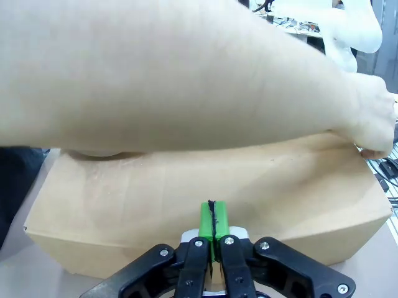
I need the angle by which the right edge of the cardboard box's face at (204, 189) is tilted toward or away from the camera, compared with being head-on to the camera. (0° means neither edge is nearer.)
toward by 2°
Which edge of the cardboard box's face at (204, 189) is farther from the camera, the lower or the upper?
upper
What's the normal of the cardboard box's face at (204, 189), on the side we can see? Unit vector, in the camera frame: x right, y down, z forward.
x=-0.05, y=-0.74, z=-0.67
